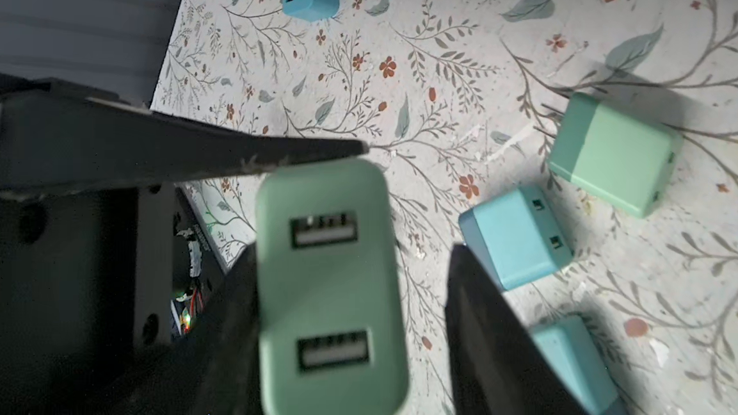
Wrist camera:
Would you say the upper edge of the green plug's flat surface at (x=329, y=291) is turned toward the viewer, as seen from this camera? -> yes
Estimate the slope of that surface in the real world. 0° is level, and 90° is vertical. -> 47 degrees
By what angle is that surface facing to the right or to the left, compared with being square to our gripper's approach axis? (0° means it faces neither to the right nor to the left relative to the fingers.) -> right by 1 degree
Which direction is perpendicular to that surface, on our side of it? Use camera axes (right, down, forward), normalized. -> x=0.05, y=0.09, z=-0.99
